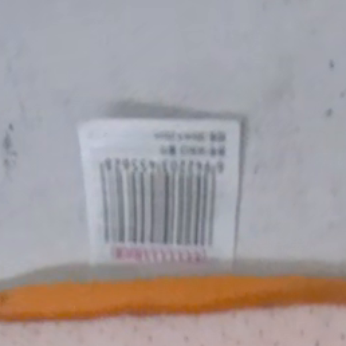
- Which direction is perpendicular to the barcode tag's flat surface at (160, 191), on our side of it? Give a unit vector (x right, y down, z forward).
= (-0.46, -0.32, -0.83)
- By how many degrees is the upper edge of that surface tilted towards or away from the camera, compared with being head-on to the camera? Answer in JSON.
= {"direction": "away", "degrees": 20}
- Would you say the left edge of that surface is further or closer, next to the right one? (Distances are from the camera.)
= further
